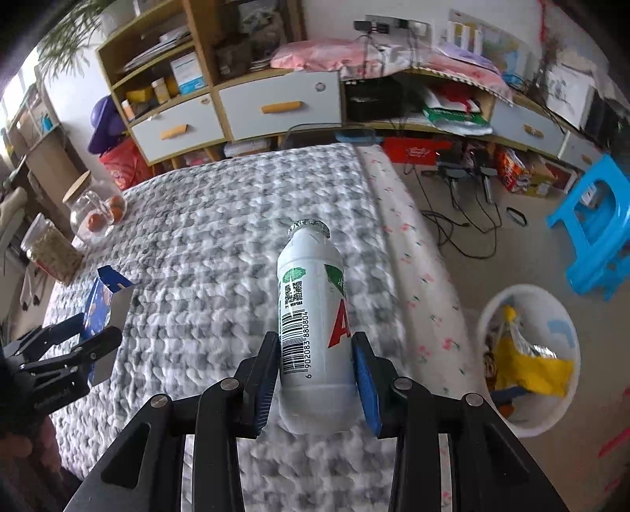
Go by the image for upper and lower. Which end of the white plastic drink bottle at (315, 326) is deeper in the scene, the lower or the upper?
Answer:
The upper end
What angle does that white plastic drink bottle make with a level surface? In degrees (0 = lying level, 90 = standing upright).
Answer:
5 degrees
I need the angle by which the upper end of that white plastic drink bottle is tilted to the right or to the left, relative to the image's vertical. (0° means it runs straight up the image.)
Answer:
4 degrees to the left
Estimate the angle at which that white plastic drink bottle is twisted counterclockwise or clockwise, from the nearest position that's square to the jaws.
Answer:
5 degrees counterclockwise
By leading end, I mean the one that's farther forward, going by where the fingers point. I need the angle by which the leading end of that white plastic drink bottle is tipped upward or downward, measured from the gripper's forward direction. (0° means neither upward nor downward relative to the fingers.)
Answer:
50 degrees upward
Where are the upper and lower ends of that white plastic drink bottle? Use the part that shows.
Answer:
(308, 218) and (322, 433)
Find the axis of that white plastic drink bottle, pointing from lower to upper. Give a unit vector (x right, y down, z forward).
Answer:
[-0.06, -0.86, 0.51]
